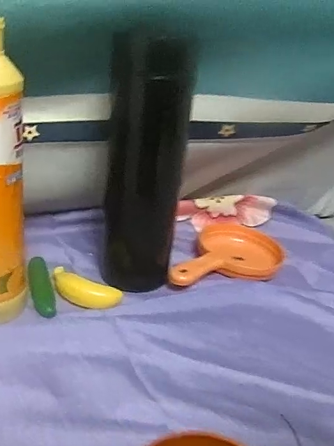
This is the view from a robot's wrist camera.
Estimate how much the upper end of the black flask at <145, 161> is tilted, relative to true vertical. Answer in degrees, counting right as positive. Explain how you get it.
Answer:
Ends: upper <157, 33>; lower <133, 292>
Axis, lower to upper (right, down, forward): [0.11, -0.89, -0.43]
Up: [0.14, -0.87, -0.48]
Result: -2
